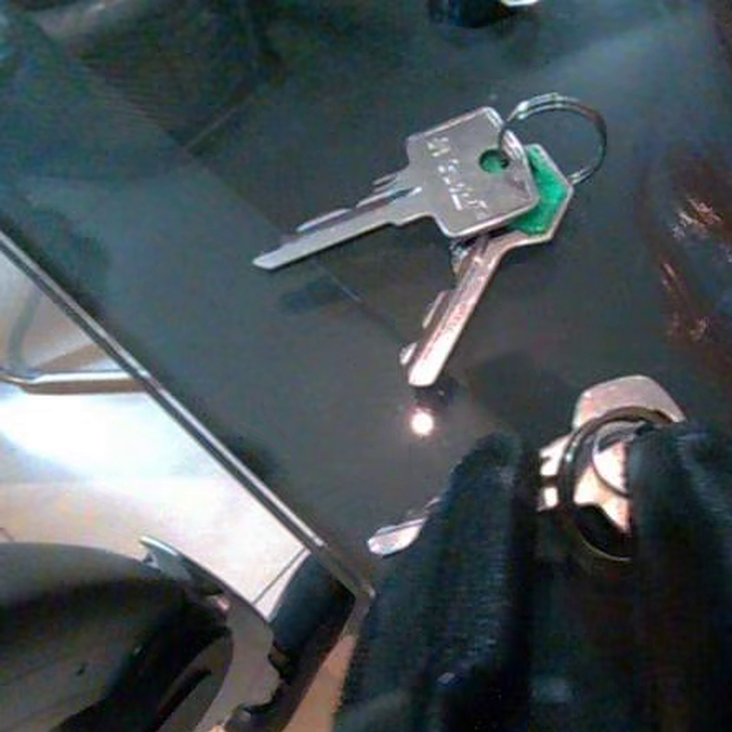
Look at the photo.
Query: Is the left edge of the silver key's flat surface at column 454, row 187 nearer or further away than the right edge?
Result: further away
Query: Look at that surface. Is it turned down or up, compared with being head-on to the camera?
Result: up
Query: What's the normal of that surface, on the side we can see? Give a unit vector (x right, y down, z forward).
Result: (-0.30, -0.34, -0.89)
